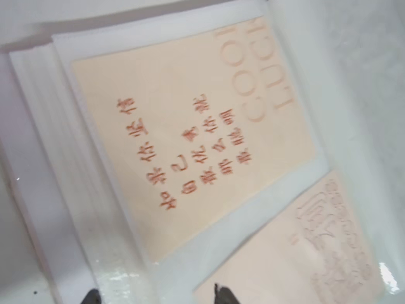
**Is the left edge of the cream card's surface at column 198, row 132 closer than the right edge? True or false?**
True

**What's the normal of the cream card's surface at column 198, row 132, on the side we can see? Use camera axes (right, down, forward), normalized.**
[0.57, -0.11, -0.81]

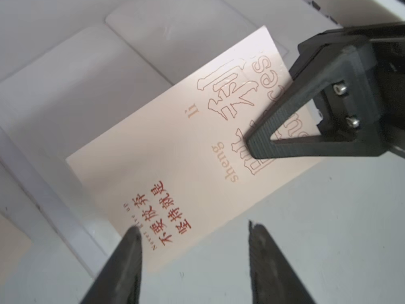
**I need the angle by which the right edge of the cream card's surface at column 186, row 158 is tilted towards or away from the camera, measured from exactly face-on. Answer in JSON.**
{"direction": "away", "degrees": 9}

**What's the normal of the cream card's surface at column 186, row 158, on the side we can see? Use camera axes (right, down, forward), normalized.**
[0.21, 0.29, -0.93]

